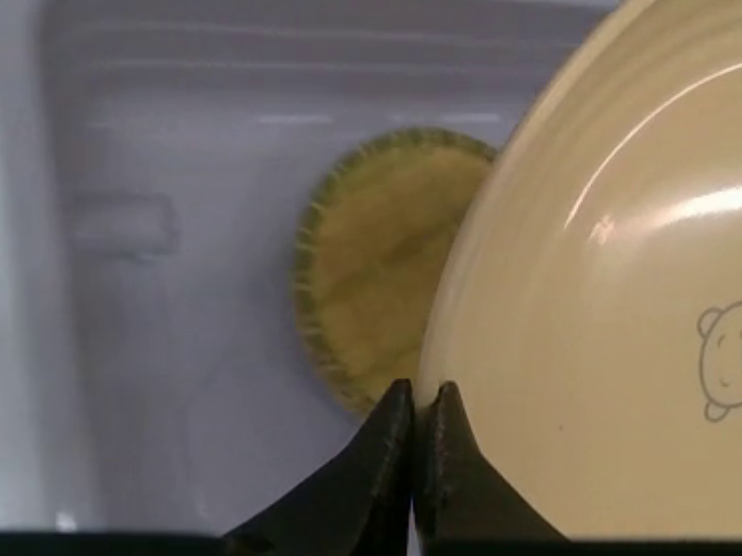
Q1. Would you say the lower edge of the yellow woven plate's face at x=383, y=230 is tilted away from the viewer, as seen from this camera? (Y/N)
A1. N

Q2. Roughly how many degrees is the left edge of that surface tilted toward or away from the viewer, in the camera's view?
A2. 27 degrees toward.

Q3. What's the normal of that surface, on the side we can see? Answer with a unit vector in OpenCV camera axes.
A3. (0.43, -0.16, -0.89)

